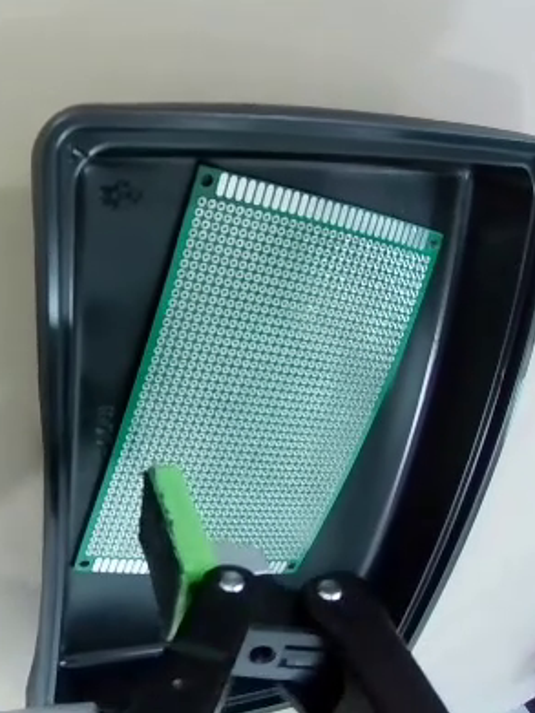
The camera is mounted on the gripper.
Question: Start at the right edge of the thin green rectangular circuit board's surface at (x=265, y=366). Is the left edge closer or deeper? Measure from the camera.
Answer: Closer.

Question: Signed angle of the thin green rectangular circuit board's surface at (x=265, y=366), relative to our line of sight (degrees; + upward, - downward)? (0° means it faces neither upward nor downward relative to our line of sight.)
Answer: -30

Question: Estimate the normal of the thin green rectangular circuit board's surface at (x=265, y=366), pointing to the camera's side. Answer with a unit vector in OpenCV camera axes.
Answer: x=0.42, y=0.45, z=-0.79

